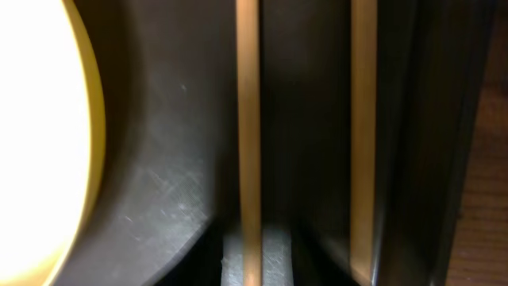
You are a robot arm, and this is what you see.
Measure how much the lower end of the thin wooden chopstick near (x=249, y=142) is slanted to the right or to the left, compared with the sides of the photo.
right by 1 deg
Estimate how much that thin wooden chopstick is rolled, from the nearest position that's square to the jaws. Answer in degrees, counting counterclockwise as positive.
2
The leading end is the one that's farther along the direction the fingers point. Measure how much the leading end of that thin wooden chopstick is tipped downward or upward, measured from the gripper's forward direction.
up by 74 deg
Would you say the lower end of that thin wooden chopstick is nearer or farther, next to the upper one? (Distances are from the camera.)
farther
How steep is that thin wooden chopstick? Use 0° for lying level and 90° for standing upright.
0 deg
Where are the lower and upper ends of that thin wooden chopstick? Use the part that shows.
(x=252, y=285) and (x=246, y=0)
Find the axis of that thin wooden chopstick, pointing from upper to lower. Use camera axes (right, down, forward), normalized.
[0.02, 0.99, 0.15]
